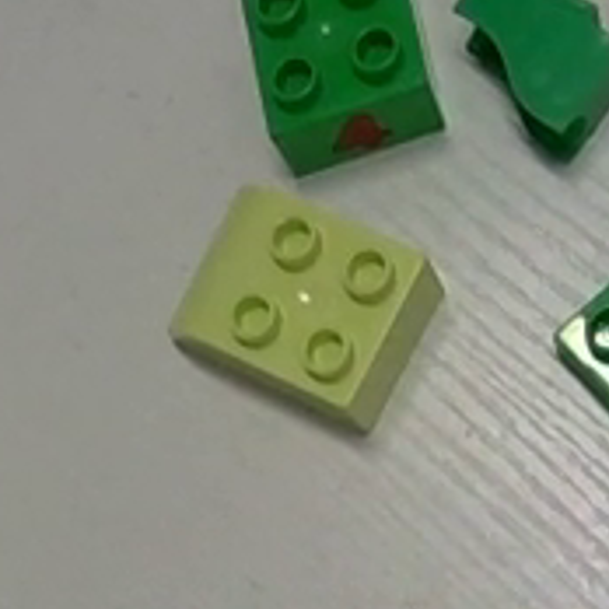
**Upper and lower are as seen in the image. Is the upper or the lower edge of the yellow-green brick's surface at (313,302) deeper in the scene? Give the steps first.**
Normal (right, down, forward): x=-0.29, y=-0.32, z=-0.90
Result: upper

